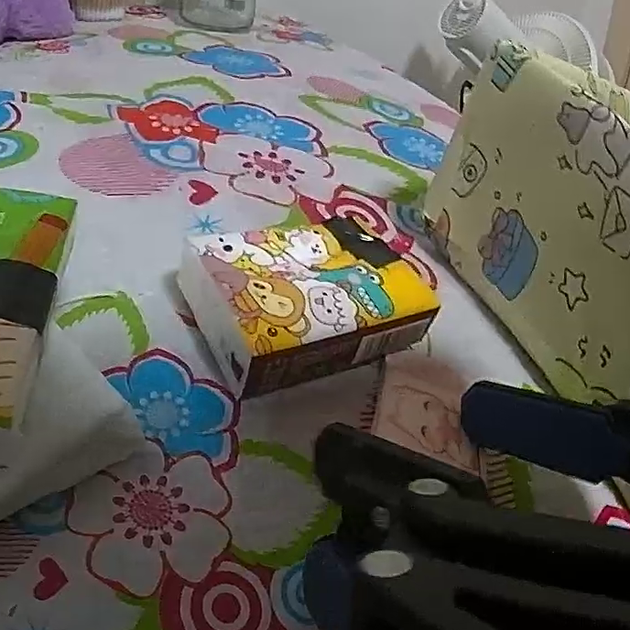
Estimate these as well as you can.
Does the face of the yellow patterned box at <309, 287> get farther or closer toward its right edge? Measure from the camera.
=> farther
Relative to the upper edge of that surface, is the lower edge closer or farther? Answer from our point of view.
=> closer
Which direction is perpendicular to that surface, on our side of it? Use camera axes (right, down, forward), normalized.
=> x=0.28, y=-0.73, z=-0.63
